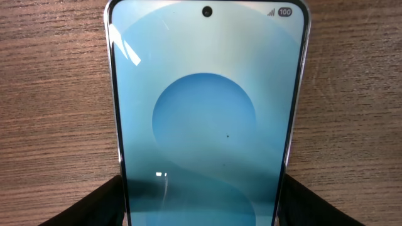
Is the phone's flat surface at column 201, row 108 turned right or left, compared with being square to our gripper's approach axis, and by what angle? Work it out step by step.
Normal (right, down, forward): [0.01, 0.26, -0.97]
Fingers: [0.00, -0.44, 0.90]
Result: right by 1°

